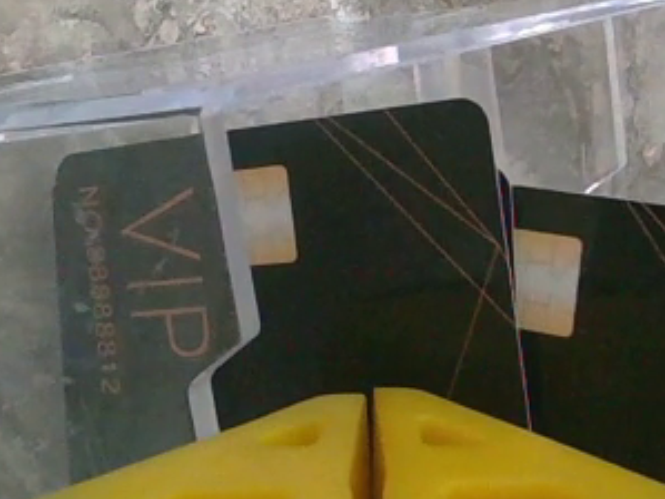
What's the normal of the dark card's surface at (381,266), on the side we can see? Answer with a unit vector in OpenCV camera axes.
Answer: (-0.23, 0.04, -0.97)
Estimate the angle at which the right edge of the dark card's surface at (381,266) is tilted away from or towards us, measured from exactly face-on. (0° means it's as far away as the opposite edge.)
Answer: Towards by 10 degrees.
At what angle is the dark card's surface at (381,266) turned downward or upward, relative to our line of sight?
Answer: Down by 4 degrees.
